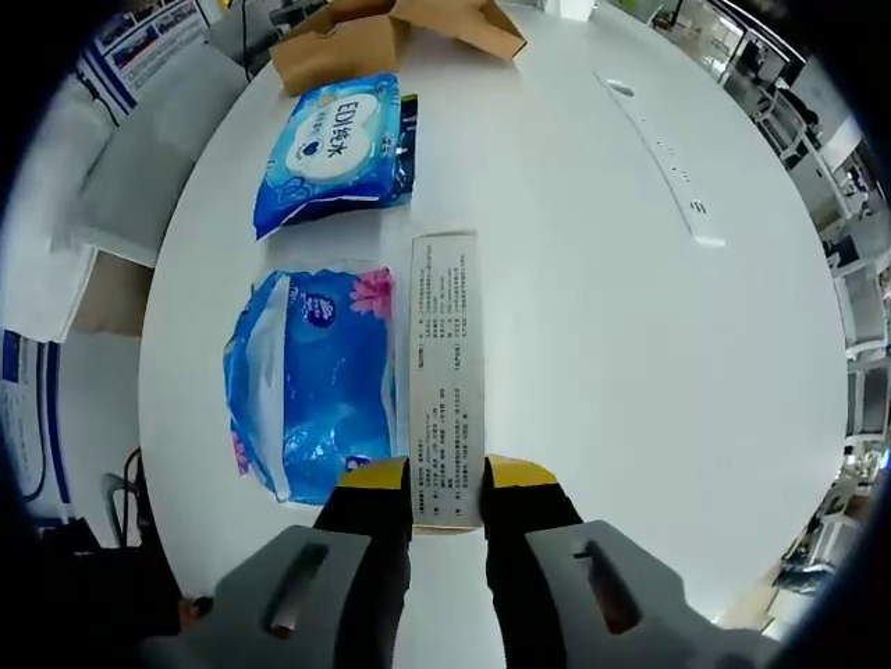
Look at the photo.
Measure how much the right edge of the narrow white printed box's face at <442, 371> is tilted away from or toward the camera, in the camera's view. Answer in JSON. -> {"direction": "toward", "degrees": 3}
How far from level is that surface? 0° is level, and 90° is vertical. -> 1 degree
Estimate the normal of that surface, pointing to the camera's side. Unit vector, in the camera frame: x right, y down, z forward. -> [-0.05, -0.23, -0.97]
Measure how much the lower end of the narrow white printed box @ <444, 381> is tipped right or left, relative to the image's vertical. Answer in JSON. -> {"direction": "right", "degrees": 1}
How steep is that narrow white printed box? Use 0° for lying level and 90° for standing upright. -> 0 degrees
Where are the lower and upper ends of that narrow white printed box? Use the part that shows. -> <446, 528> and <443, 233>
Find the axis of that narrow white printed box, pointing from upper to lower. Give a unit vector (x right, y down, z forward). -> [0.01, 0.97, -0.23]
